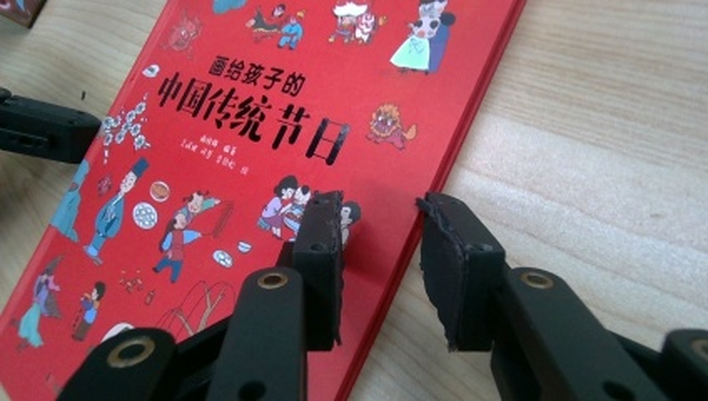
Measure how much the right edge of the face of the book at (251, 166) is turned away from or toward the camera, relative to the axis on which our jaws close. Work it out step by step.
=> Normal (right, down, forward): [-0.39, -0.26, -0.89]
Line between the fingertips: [1.00, 0.01, 0.01]
Result: 23 degrees toward the camera
